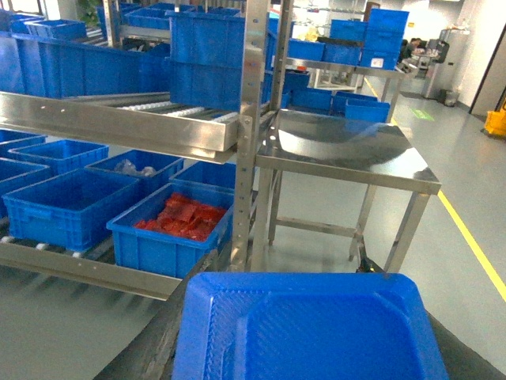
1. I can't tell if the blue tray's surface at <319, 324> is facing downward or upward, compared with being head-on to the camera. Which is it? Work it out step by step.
Normal (right, down, forward): [-0.09, -0.54, -0.84]
Result: Upward.
